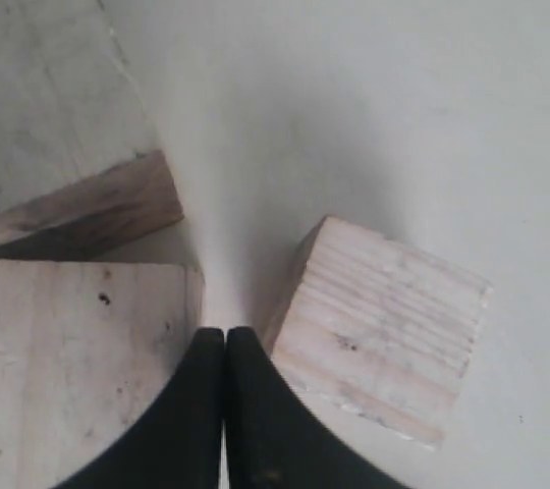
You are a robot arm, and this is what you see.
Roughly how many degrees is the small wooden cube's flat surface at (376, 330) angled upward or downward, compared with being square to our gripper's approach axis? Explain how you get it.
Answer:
Normal (right, down, forward): x=0.10, y=-0.18, z=-0.98
Fingers: x=-0.11, y=-0.38, z=0.92
Result: Upward by 33°.
